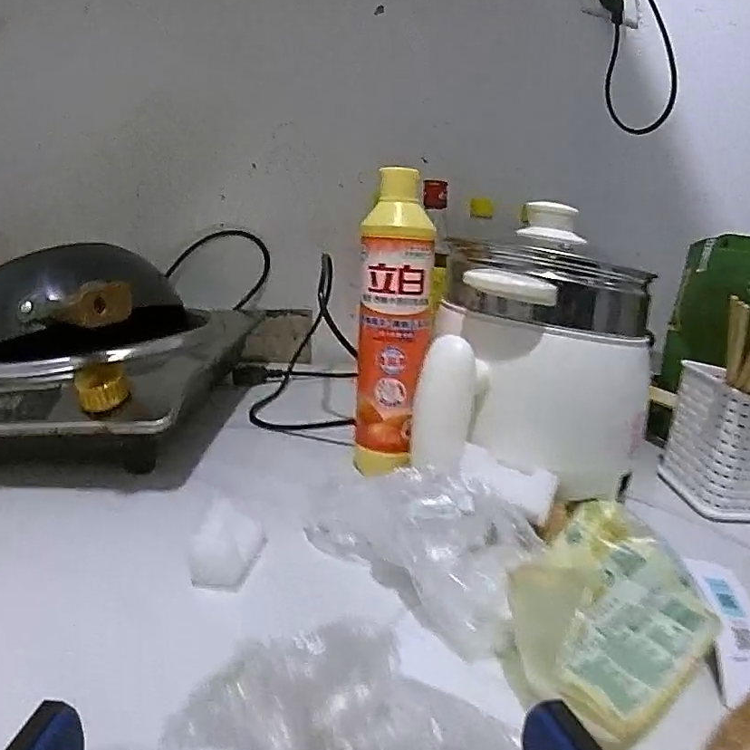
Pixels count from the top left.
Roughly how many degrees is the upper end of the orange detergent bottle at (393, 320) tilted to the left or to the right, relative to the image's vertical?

Right by 5 degrees

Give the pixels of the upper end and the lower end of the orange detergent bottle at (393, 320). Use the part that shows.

(405, 167) and (377, 475)

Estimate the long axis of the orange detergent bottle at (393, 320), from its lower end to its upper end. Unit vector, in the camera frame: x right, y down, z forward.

(0.10, -0.97, -0.22)

